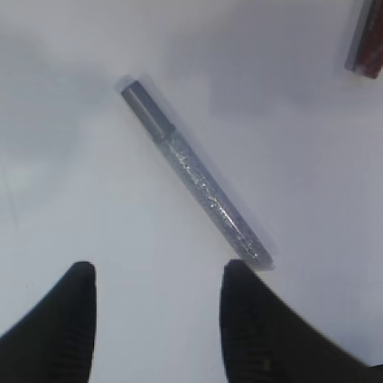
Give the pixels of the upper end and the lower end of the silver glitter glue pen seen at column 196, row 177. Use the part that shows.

column 129, row 85 and column 266, row 272

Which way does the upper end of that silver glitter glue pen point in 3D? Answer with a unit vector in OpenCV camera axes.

(-0.57, -0.77, -0.29)

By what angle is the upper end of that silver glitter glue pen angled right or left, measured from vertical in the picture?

36 degrees left

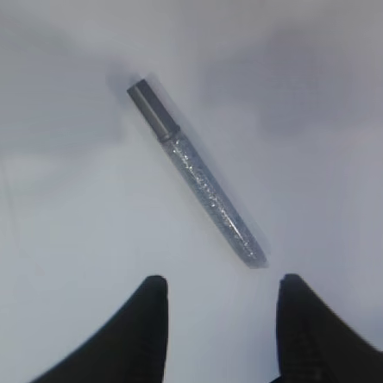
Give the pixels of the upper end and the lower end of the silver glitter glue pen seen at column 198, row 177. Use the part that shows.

column 135, row 83 and column 260, row 269

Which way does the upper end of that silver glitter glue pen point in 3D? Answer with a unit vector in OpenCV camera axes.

(-0.54, -0.80, -0.26)

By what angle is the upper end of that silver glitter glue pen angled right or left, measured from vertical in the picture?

34 degrees left

